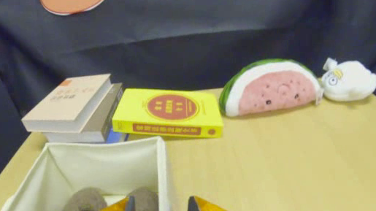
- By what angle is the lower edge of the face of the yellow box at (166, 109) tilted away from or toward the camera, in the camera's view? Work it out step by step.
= Normal (right, down, forward): (0.12, -0.83, -0.54)
Result: 55 degrees toward
